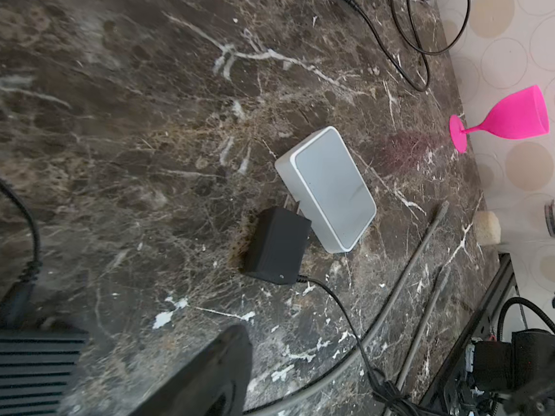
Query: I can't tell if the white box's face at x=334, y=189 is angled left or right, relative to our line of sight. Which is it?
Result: Right
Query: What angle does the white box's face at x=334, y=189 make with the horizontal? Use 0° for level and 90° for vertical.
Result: 0 degrees
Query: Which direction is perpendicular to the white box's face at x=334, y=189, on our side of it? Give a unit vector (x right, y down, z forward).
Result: [0.57, -0.12, -0.81]
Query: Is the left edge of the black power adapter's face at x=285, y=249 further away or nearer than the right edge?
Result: Nearer
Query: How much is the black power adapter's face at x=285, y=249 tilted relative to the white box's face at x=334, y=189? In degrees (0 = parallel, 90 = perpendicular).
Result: 3 degrees
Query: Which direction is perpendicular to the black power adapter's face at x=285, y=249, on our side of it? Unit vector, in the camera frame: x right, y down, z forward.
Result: [0.52, -0.14, -0.84]
